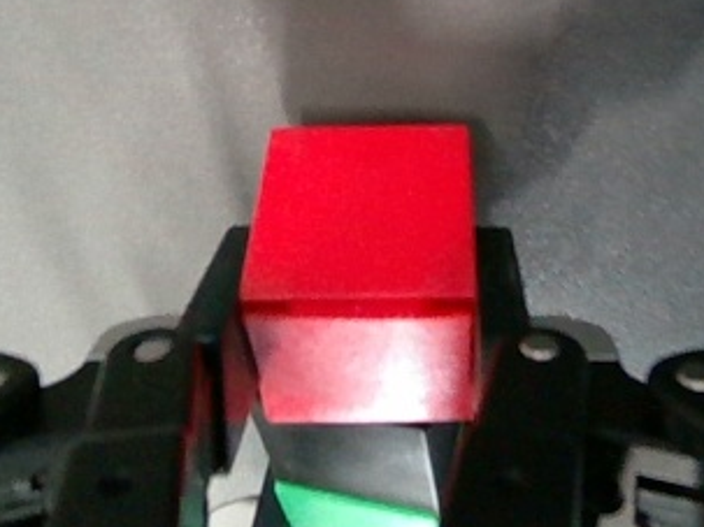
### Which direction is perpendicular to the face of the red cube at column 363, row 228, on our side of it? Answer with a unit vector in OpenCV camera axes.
[-0.04, -0.60, -0.80]

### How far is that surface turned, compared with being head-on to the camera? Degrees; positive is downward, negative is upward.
-39

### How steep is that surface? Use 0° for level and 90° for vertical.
89 deg

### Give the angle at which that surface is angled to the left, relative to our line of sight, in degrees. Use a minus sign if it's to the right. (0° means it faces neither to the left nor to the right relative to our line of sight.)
3

